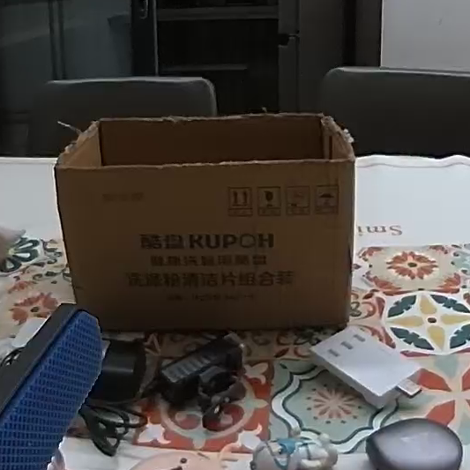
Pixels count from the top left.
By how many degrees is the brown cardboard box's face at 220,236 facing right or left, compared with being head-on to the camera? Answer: left by 3°
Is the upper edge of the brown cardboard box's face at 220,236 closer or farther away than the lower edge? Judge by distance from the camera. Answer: closer
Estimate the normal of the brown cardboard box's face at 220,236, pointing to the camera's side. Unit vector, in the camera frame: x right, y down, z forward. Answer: [-0.02, 0.46, -0.89]
